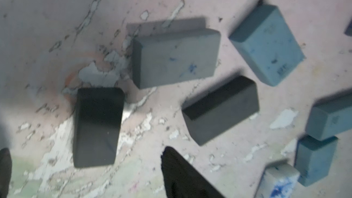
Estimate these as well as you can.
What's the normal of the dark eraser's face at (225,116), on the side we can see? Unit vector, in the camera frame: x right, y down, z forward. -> x=0.55, y=0.49, z=-0.68
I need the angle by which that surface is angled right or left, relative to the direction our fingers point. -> Right by 10°.
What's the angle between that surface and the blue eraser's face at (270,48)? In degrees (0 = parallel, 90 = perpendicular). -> 3°.
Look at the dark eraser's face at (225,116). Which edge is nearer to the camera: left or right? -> Left.
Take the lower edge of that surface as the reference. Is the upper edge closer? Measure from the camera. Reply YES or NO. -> YES
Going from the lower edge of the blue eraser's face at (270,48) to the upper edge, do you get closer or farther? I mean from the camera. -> Closer.
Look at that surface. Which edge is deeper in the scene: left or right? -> Right.
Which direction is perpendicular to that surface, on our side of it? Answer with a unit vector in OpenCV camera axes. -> x=0.52, y=0.54, z=-0.66
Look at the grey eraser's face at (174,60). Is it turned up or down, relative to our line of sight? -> Down.
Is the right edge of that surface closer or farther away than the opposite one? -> Farther away.
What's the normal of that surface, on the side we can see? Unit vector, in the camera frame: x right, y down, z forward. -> x=0.55, y=0.54, z=-0.64
